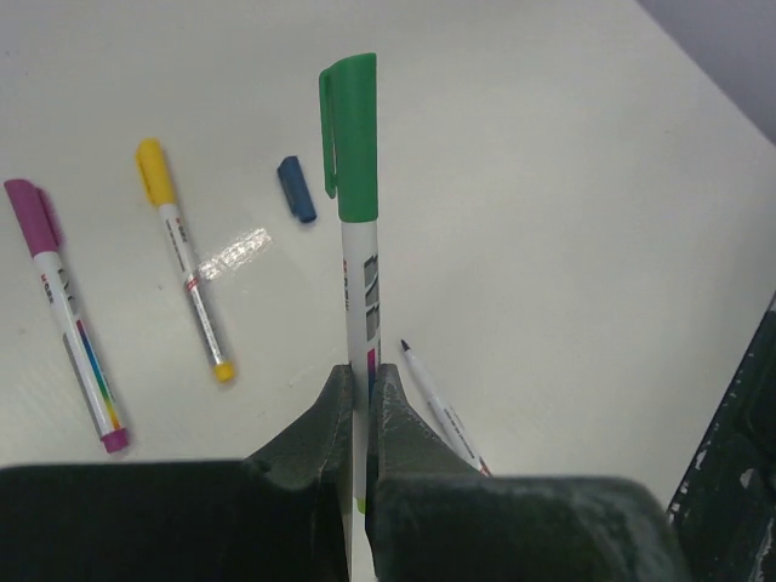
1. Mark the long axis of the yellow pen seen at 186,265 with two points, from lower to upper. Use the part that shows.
225,382 and 144,139
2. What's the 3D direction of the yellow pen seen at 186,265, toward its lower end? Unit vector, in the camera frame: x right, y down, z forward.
(0.39, 0.89, -0.23)
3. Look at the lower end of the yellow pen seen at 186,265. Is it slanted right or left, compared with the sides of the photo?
right
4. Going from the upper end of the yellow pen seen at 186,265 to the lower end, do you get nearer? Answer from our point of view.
yes
